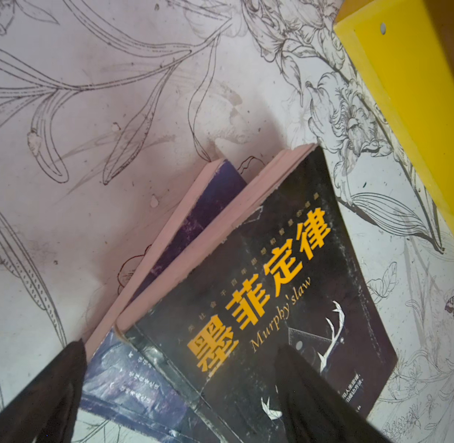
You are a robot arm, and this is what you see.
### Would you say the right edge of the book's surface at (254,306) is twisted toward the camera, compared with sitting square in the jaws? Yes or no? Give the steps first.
Normal (right, down, forward): (0.58, 0.16, -0.80)
Line between the fingertips: (0.98, -0.01, 0.20)
Result: no

